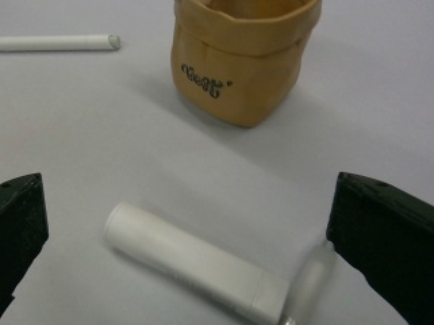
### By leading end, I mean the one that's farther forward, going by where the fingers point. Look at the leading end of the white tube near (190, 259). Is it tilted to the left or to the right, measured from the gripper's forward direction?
To the left.

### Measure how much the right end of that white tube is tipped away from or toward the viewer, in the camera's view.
Toward the viewer by 7°.

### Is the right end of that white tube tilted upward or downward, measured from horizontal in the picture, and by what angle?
Downward by 28°.

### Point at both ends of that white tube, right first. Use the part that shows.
(282, 308) and (110, 215)

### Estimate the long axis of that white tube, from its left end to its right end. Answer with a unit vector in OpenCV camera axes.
(0.91, 0.38, -0.17)

